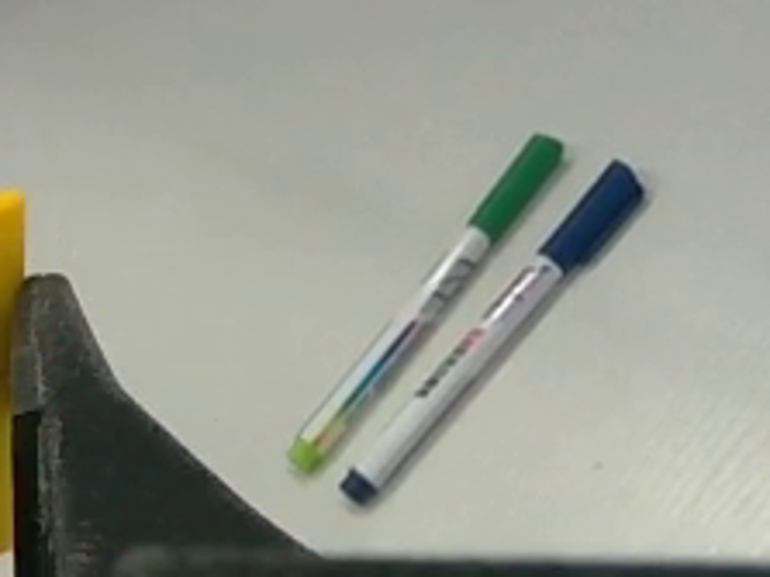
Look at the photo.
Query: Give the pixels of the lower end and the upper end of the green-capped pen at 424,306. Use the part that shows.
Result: 293,468 and 557,139
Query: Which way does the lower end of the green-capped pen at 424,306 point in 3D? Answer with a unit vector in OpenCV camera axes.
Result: (-0.59, 0.75, -0.29)
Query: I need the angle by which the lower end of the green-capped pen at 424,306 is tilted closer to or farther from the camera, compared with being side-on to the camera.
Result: closer to the camera by 18°
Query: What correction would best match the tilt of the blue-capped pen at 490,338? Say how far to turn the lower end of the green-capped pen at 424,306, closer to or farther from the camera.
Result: turn it farther from the camera by 4°
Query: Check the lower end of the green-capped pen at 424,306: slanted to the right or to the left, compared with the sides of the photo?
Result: to the left
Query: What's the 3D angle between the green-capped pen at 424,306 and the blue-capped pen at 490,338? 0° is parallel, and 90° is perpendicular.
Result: 5°
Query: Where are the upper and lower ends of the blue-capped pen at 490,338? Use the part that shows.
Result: 636,172 and 347,497
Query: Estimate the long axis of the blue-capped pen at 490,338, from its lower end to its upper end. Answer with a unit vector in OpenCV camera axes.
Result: (0.64, -0.73, 0.23)
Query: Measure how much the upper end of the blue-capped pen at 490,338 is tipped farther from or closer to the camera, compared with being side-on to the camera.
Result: farther from the camera by 15°
